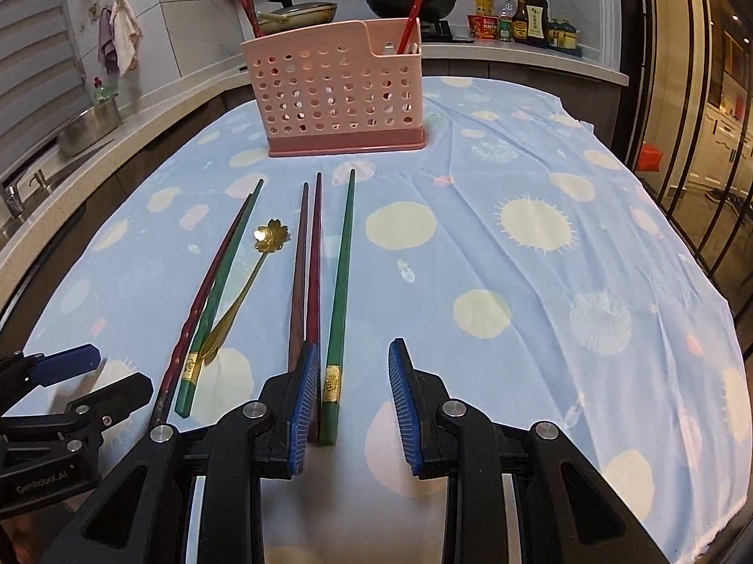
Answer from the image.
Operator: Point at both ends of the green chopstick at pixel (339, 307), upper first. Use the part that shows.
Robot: (353, 169) and (327, 445)
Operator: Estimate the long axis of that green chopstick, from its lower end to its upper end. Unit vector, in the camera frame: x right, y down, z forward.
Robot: (-0.01, -0.73, 0.68)
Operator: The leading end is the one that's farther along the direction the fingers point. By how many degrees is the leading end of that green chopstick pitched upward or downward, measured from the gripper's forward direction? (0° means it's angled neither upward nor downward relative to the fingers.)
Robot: up by 31 degrees
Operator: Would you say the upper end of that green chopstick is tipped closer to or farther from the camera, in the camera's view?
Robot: farther
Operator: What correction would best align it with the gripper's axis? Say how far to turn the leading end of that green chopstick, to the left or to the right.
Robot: turn it left by 3 degrees
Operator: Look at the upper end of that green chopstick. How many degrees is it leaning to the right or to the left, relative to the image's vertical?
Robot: right by 5 degrees
